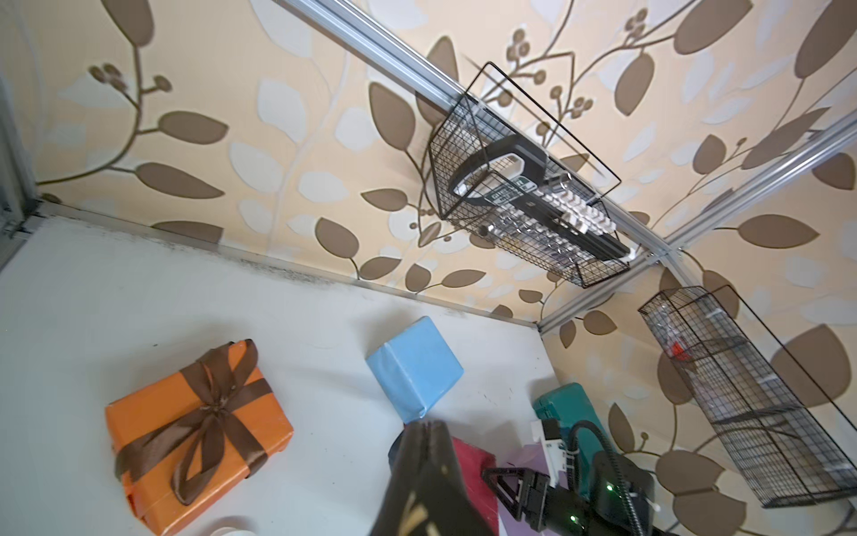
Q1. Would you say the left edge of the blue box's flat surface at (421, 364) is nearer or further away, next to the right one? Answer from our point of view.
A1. nearer

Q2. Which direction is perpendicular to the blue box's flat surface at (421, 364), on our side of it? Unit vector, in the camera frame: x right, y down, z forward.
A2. (0.54, -0.58, -0.61)

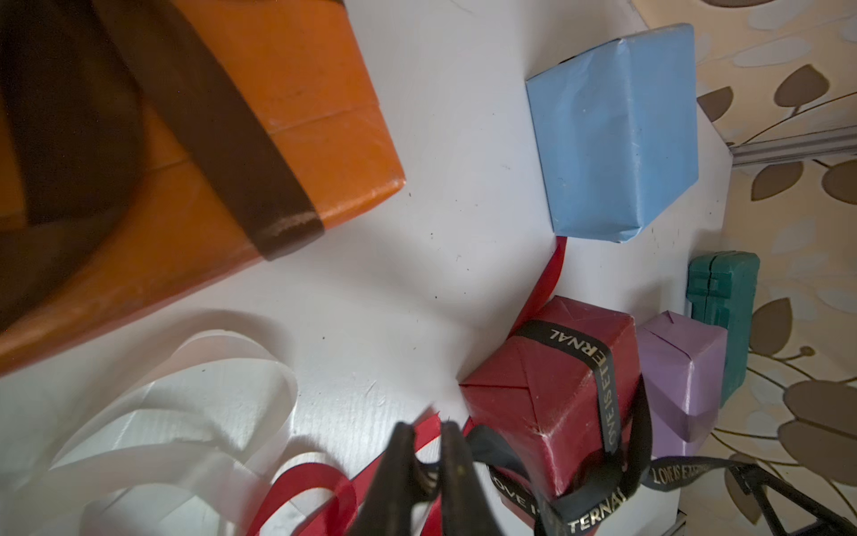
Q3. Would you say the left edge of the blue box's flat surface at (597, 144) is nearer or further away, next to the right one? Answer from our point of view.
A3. further away

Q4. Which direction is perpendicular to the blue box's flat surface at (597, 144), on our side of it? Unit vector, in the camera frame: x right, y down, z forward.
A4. (-0.76, 0.41, -0.50)

